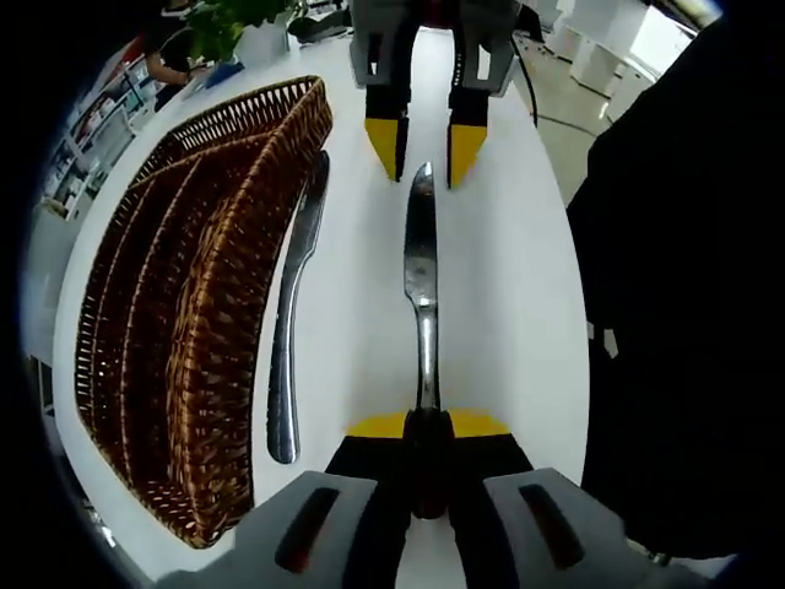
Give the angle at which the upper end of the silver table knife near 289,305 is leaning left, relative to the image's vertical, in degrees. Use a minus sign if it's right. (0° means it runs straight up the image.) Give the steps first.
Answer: Ends: upper 327,152; lower 282,463
Result: -8
